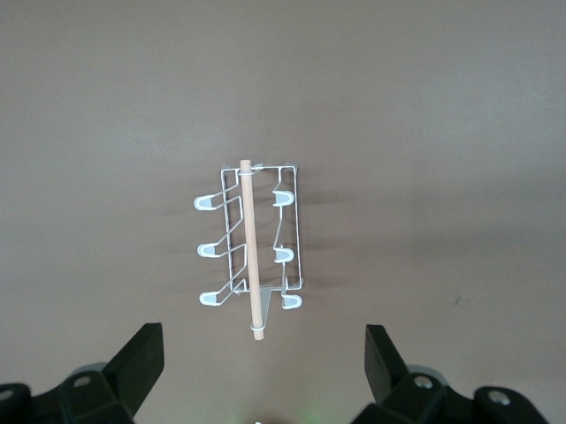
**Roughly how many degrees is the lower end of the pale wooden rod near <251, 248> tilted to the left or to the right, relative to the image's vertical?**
to the right by 4°

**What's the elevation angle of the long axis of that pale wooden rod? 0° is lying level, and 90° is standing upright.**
1°

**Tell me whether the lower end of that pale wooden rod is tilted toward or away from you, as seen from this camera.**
away from me

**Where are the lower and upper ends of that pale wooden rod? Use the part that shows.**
<258, 340> and <244, 160>

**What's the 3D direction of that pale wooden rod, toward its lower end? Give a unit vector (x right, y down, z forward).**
x=0.06, y=0.98, z=0.16

